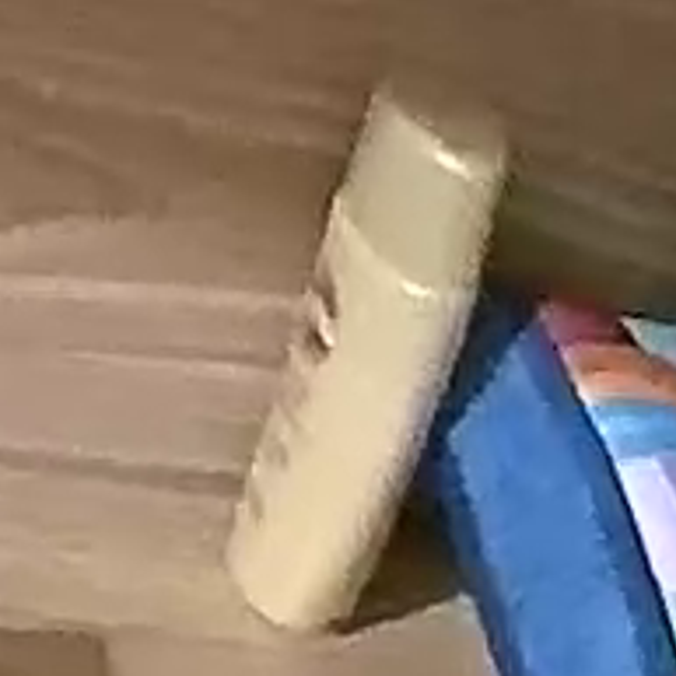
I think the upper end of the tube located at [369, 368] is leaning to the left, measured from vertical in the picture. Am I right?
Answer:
nope
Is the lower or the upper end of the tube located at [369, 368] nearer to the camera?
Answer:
upper
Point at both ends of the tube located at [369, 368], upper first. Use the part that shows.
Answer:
[450, 98] and [274, 634]
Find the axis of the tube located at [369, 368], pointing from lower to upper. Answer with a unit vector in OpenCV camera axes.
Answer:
(0.28, -0.85, -0.45)
